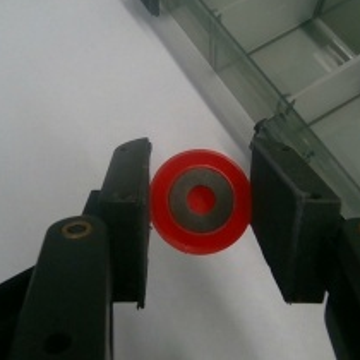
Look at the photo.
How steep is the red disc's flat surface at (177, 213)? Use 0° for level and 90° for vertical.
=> 17°
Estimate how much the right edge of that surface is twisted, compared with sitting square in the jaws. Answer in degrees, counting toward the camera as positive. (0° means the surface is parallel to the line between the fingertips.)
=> -3
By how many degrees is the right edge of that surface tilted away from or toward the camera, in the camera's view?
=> Away by 6°
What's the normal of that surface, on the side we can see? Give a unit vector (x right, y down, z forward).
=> (0.10, -0.07, -0.99)
